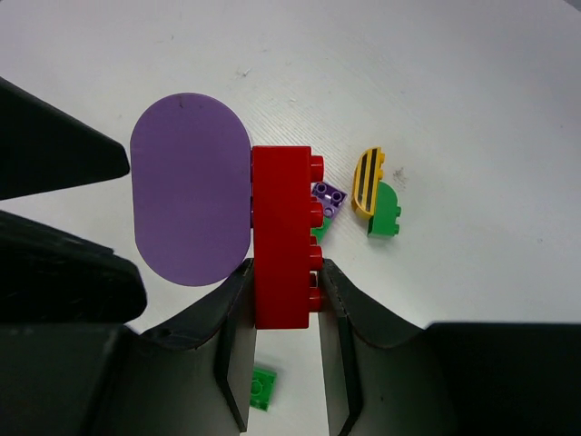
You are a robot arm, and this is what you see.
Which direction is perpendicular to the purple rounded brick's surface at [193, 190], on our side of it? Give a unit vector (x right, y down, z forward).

[0.03, 0.18, -0.98]

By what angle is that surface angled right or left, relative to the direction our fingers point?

3 degrees right

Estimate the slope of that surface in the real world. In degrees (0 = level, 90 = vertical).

20 degrees

